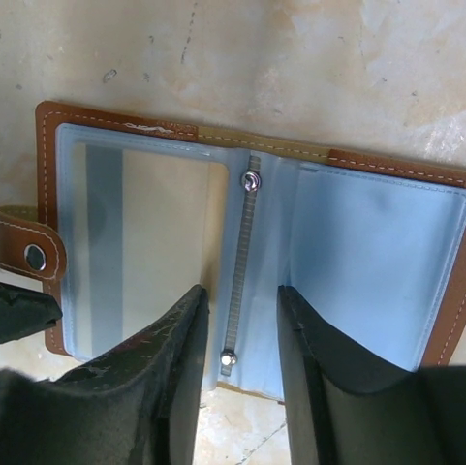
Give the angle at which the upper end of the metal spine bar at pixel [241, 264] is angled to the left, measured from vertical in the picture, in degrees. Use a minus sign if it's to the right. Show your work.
Ends: upper [255, 156]; lower [226, 376]
Result: -8

